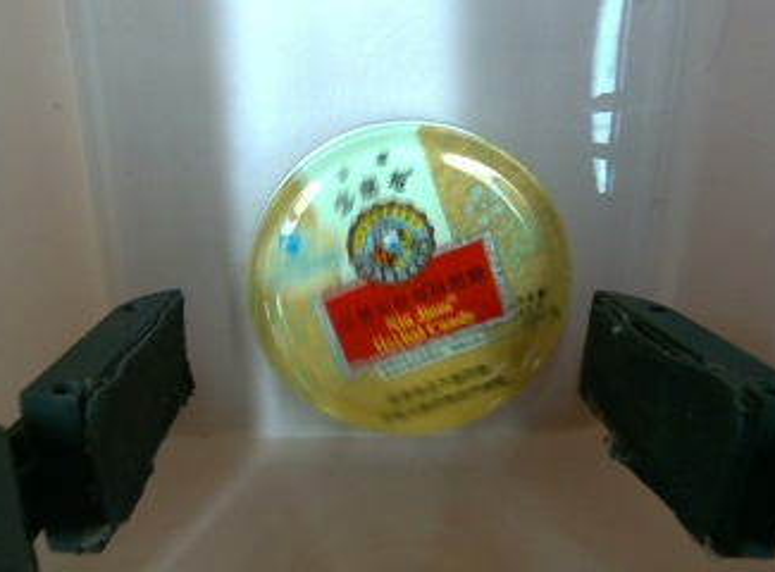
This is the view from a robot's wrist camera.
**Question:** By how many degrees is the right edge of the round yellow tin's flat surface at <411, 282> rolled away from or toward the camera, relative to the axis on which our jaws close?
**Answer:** 2 deg toward the camera

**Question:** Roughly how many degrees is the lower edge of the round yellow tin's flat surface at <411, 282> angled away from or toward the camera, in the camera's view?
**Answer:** 13 deg away from the camera

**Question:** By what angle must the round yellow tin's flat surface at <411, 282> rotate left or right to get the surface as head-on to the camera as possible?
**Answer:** turn it 6 deg left

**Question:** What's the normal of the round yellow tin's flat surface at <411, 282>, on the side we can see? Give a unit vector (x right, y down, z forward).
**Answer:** [0.06, 0.23, -0.97]

